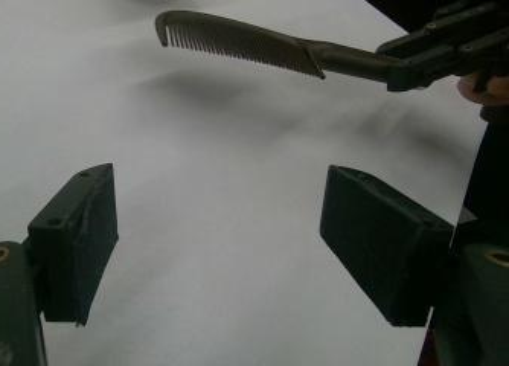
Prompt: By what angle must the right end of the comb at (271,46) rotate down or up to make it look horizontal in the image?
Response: Turn it 12 degrees up.

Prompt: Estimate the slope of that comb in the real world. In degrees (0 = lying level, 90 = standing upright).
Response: 8 degrees.

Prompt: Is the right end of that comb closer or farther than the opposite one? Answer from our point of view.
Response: Farther.

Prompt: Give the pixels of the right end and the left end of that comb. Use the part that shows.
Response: (398,73) and (155,23)

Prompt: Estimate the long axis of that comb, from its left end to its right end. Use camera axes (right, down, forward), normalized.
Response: [0.92, 0.11, 0.38]

